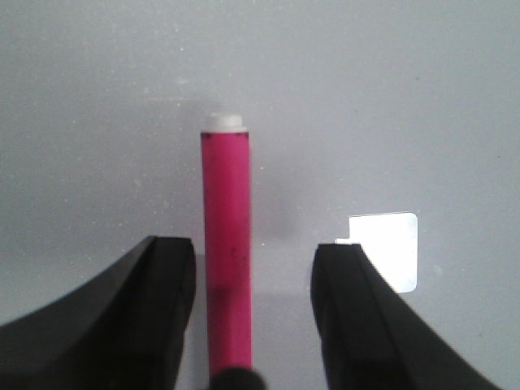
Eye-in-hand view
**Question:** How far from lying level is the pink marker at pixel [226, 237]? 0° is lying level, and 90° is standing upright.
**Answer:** 1 deg.

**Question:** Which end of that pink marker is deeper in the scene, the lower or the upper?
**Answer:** Lower.

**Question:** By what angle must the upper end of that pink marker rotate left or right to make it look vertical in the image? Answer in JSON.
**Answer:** {"turn": "right", "degrees": 1}

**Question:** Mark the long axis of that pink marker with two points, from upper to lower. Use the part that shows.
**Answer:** [224, 114] and [228, 374]

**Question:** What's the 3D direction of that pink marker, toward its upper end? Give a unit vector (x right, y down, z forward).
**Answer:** x=0.00, y=-0.98, z=-0.20

